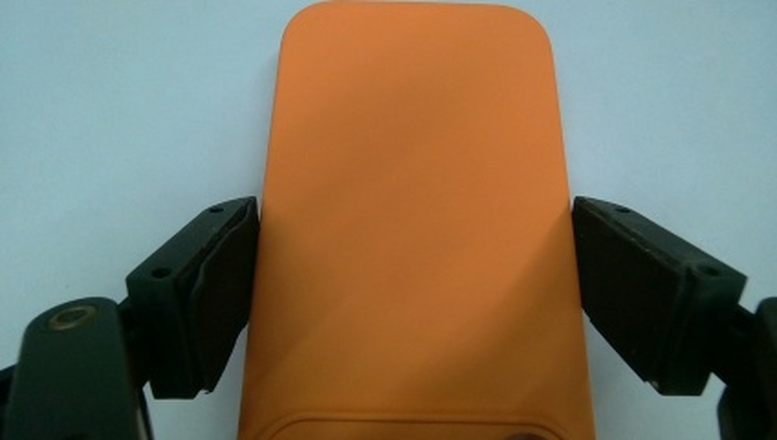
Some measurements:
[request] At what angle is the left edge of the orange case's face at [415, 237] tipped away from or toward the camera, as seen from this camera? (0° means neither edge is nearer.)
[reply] toward by 5 degrees
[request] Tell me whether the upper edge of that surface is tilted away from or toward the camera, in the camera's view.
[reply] away
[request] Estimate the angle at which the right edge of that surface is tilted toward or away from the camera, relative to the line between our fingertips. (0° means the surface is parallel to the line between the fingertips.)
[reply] away by 1 degree
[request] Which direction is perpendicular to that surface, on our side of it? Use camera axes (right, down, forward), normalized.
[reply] (0.01, -0.28, -0.96)
